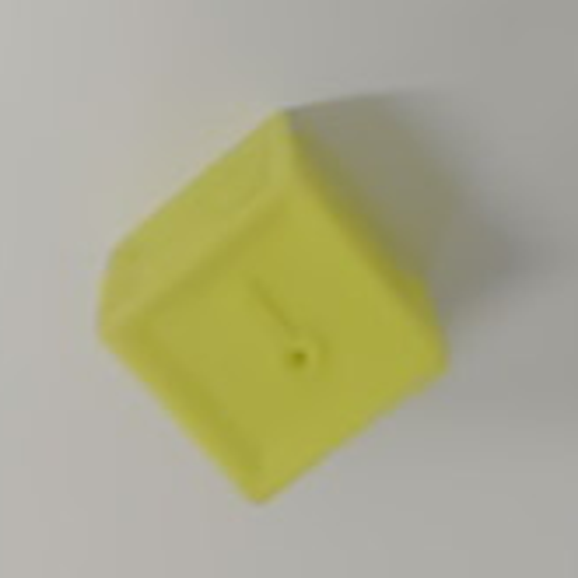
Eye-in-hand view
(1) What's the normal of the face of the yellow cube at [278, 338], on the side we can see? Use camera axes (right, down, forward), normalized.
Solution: (0.03, 0.31, -0.95)
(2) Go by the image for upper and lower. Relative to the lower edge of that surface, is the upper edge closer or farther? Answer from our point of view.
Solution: Closer
